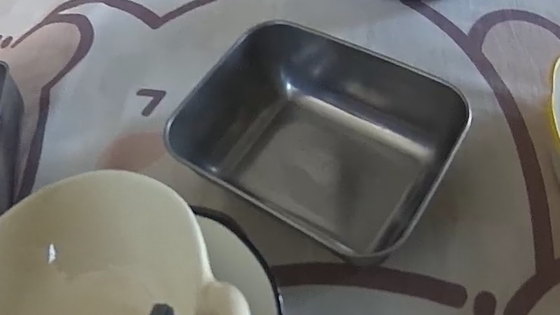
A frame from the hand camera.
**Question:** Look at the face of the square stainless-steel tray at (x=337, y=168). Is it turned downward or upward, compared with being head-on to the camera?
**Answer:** Up

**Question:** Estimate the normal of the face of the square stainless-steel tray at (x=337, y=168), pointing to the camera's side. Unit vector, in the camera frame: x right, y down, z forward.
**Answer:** (-0.15, -0.53, -0.84)

